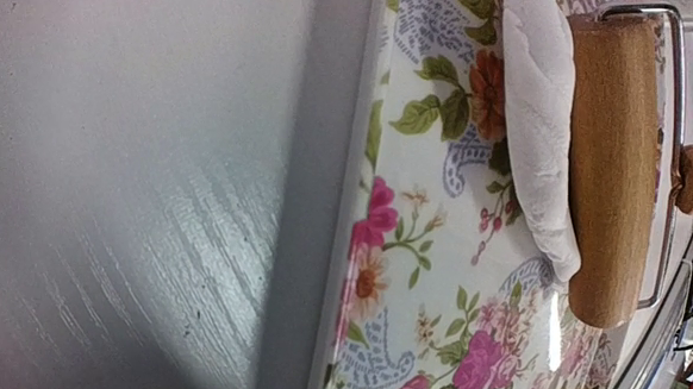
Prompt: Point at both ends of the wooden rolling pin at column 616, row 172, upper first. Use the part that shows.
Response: column 603, row 15 and column 601, row 327

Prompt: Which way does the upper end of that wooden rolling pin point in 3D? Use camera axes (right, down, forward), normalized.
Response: [-0.22, -0.93, -0.30]

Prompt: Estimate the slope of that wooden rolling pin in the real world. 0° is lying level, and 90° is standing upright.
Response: 3 degrees

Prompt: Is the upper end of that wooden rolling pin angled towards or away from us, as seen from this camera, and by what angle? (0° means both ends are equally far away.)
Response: 20 degrees towards

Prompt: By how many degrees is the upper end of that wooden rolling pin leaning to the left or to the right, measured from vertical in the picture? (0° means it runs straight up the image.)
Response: 0 degrees

